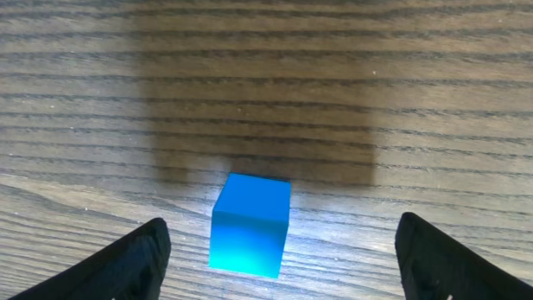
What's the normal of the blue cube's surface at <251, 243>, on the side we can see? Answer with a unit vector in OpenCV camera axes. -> (-0.10, 0.25, -0.96)
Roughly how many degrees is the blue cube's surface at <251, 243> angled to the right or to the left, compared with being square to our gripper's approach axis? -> 3 degrees to the left
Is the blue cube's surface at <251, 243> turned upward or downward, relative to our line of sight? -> downward
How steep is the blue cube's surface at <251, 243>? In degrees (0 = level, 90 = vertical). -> 5 degrees
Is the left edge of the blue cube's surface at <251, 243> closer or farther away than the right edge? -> farther away
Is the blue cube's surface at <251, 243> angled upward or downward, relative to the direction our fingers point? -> upward
